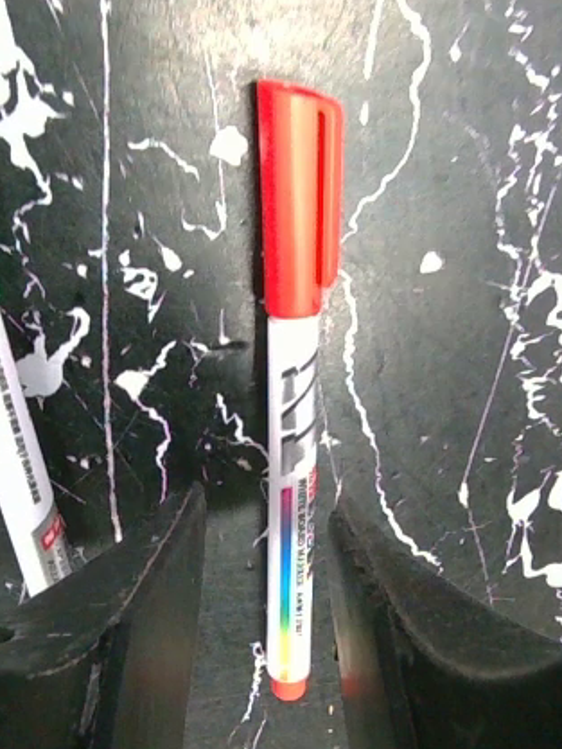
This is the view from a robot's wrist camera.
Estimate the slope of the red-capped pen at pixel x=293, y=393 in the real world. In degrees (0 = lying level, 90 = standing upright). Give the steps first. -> Ends: upper x=302, y=80; lower x=284, y=699
Axis, lower to upper (right, down, forward): [0.02, -0.93, -0.38]
Up: [0.26, 0.37, -0.89]
Result: 0 deg
